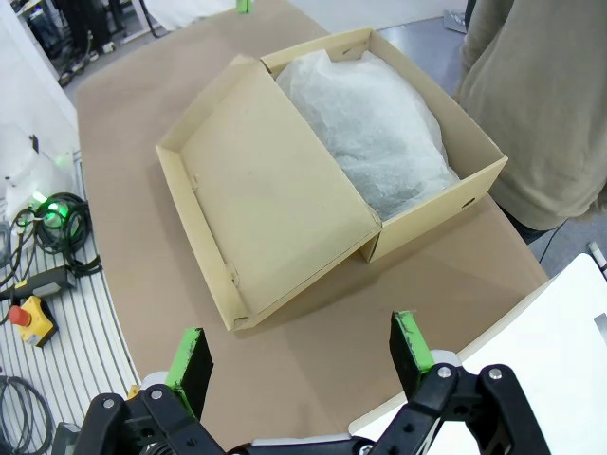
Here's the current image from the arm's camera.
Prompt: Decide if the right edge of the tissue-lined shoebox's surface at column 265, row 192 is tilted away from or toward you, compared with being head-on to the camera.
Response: toward

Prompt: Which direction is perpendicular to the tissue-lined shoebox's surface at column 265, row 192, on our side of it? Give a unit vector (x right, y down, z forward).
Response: x=-0.58, y=-0.05, z=-0.82

